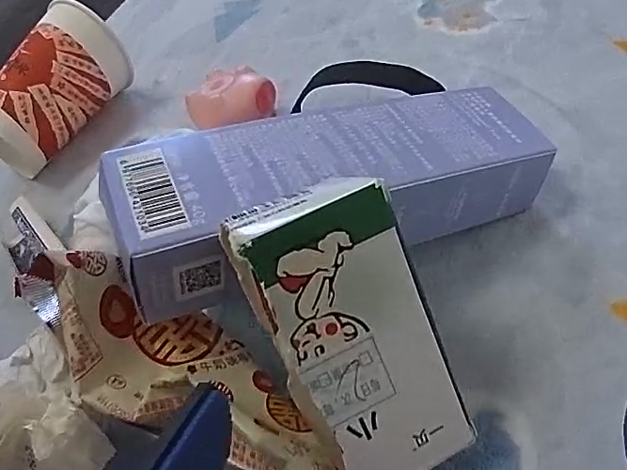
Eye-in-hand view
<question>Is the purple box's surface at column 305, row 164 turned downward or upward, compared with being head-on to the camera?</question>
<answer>up</answer>
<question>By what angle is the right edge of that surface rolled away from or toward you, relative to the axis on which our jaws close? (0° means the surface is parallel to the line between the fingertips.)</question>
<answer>15 deg away</answer>
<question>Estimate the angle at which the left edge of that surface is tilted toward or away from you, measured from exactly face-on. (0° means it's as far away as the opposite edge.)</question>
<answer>10 deg toward</answer>
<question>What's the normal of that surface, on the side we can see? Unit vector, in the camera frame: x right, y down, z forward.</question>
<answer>x=0.11, y=-0.68, z=-0.73</answer>
